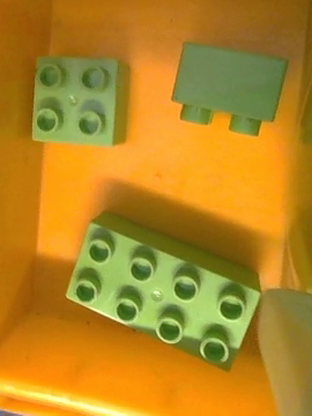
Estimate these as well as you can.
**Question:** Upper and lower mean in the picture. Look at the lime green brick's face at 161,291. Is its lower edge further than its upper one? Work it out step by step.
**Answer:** Normal (right, down, forward): x=-0.17, y=0.16, z=-0.97
Result: yes

